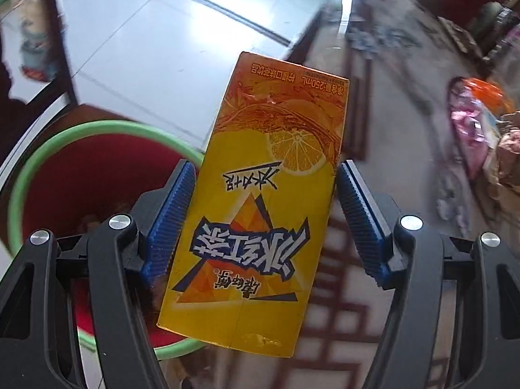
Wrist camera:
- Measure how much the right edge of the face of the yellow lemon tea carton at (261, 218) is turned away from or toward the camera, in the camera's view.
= 4° away
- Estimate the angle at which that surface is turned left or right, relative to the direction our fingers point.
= 5° right
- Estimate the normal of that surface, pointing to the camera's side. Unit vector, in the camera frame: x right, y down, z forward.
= [0.06, -0.14, -0.99]
